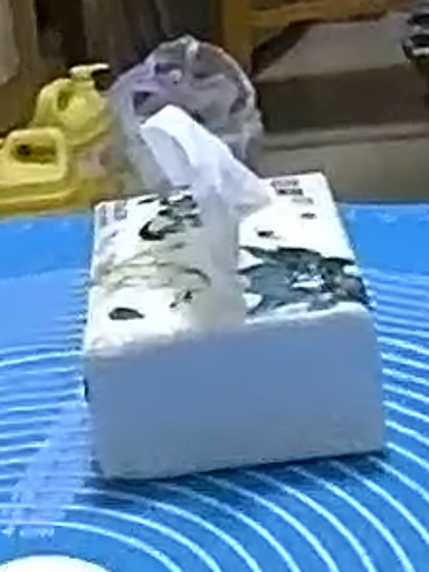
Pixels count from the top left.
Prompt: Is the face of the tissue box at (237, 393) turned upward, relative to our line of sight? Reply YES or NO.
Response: NO

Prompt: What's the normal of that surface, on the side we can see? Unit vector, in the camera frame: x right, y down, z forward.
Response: x=0.02, y=0.32, z=-0.95

